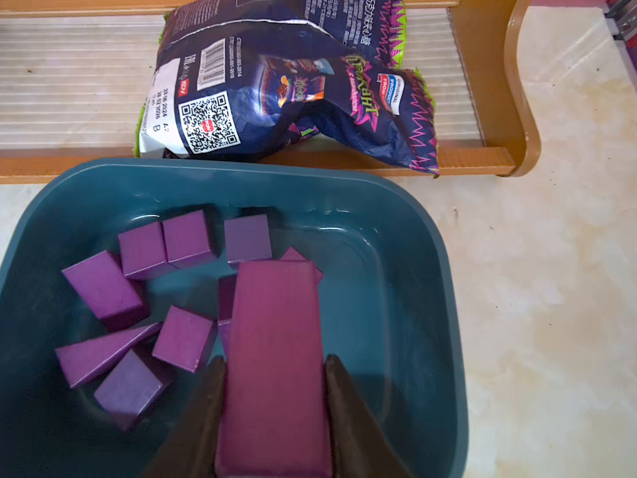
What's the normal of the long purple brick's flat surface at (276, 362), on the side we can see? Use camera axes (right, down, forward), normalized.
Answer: x=0.07, y=-0.62, z=-0.78
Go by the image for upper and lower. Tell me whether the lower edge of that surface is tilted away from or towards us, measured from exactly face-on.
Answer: towards
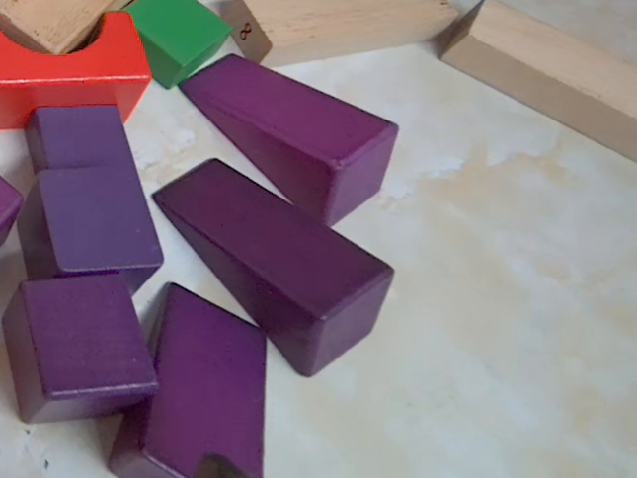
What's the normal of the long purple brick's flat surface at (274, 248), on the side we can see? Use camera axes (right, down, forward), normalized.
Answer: x=0.15, y=-0.62, z=-0.77
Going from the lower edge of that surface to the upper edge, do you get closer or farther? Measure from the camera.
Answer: farther
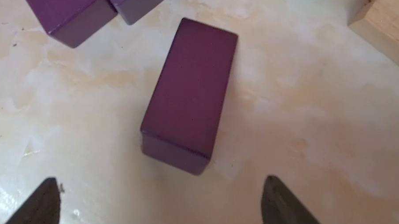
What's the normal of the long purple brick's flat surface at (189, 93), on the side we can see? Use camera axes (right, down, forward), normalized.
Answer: x=0.13, y=-0.35, z=-0.93
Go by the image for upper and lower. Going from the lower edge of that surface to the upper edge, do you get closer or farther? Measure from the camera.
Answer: farther
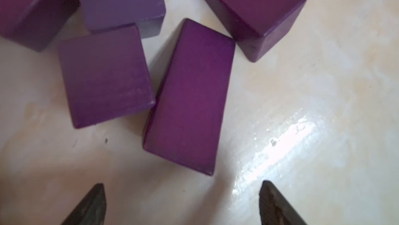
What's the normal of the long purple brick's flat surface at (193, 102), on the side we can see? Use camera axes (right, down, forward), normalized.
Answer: x=0.27, y=-0.22, z=-0.94
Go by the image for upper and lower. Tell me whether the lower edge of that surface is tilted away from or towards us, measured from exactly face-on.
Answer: towards
